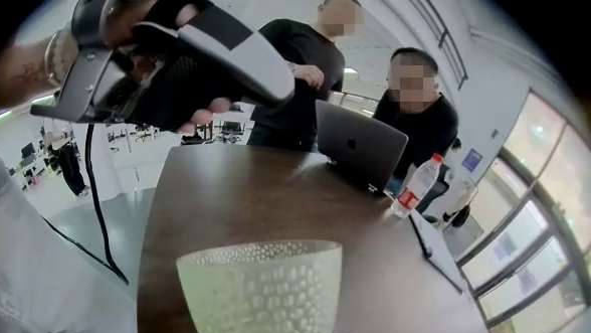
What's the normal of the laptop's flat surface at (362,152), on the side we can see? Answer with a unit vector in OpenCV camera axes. (-0.75, 0.49, -0.45)
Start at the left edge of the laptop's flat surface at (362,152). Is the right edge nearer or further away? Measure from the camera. nearer
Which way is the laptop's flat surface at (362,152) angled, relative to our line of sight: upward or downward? downward
